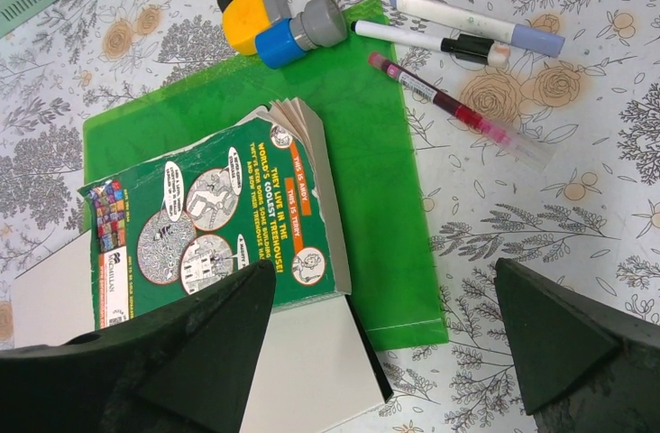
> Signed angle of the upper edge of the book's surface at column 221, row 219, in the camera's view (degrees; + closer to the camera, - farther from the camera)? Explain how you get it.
Normal (right, down, forward): x=-0.44, y=-0.19, z=-0.88
Result: -14
